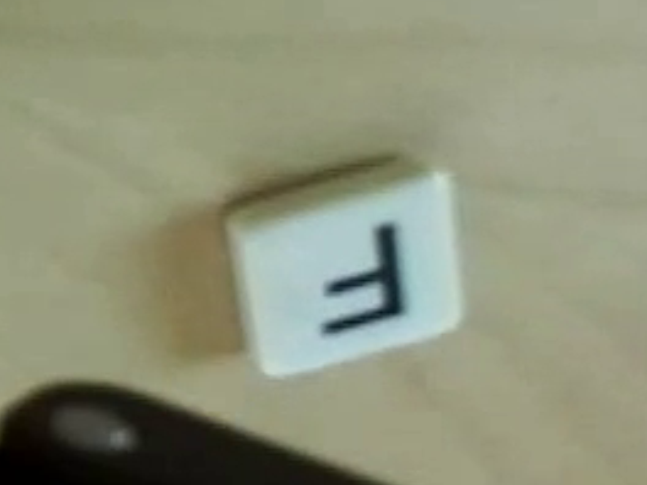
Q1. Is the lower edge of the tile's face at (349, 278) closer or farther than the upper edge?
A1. Farther.

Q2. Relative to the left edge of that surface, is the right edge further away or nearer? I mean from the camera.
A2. Further away.

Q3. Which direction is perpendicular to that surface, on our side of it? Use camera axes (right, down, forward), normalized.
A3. [0.40, 0.50, -0.77]

